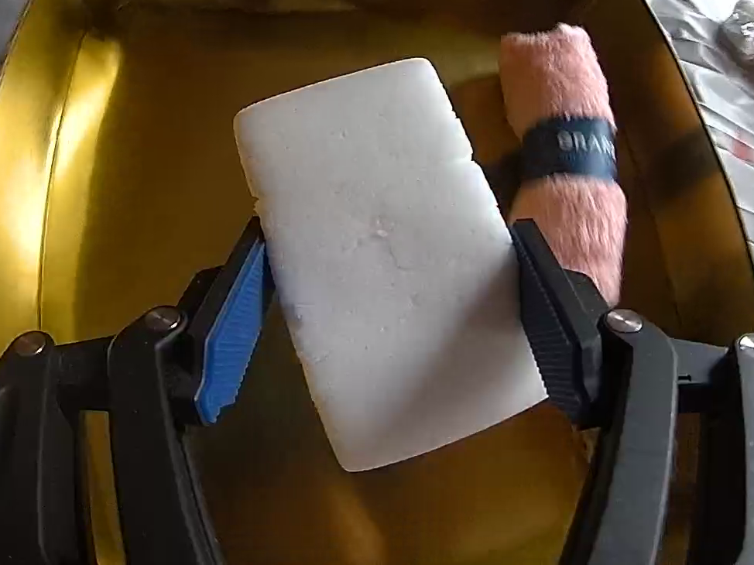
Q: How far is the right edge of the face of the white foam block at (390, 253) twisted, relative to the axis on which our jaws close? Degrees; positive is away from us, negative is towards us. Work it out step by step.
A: Normal (right, down, forward): (0.00, -0.10, -0.99)
Line between the fingertips: (1.00, 0.01, -0.01)
Result: 1
